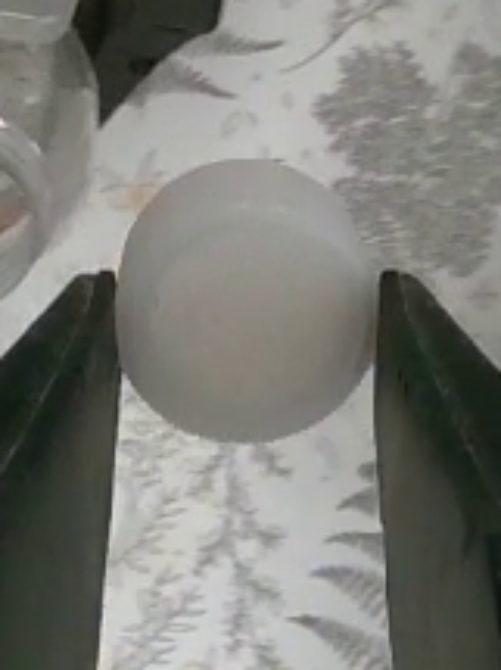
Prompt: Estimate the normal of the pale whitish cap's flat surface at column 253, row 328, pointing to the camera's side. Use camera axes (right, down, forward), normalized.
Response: [0.09, 0.47, -0.88]

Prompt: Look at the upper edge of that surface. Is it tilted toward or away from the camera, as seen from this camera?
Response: Toward

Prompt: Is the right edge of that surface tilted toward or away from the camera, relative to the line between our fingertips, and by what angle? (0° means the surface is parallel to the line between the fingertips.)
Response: Away by 6 deg

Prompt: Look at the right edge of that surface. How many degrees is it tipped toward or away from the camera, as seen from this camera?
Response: Away by 6 deg

